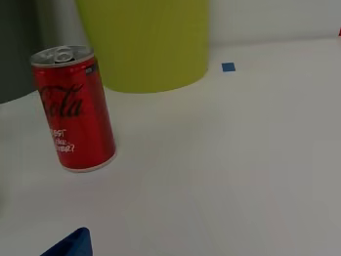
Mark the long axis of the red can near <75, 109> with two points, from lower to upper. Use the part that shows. <90, 170> and <59, 46>
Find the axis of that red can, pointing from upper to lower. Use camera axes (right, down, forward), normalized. (0.11, 0.88, 0.46)
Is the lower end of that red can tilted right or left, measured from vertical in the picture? Right.
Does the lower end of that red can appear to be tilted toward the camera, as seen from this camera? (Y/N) N
